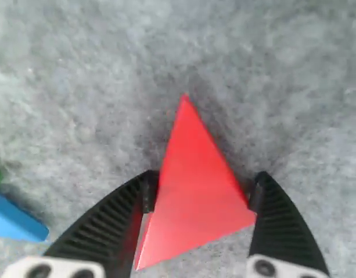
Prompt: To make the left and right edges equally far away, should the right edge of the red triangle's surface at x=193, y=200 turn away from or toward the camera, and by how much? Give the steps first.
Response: Normal (right, down, forward): (-0.07, 0.49, -0.87)
Result: Turn it 2 degrees away from the camera.

